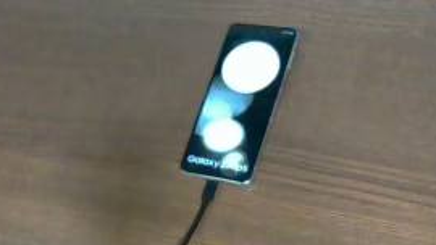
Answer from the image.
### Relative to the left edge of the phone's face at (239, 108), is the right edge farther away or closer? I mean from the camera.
Closer

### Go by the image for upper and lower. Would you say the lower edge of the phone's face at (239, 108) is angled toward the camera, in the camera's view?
Yes

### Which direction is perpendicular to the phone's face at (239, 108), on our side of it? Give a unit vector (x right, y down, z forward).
x=-0.25, y=-0.53, z=-0.81

